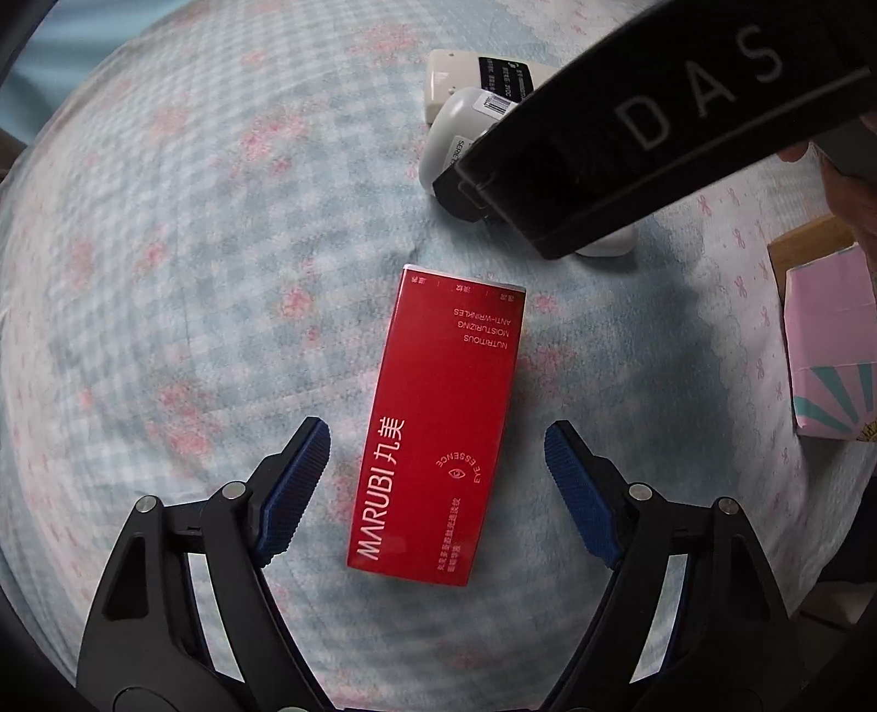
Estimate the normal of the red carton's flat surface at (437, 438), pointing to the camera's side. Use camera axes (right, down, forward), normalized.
(0.04, -0.11, -0.99)
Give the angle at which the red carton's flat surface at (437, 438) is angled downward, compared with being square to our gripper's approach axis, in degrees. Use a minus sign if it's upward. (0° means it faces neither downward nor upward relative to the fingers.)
-25
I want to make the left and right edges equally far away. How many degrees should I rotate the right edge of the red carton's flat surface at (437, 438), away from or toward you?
Turn it toward me by 2 degrees
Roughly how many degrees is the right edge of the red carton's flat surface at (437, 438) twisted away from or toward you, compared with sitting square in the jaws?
Away from me by 1 degree
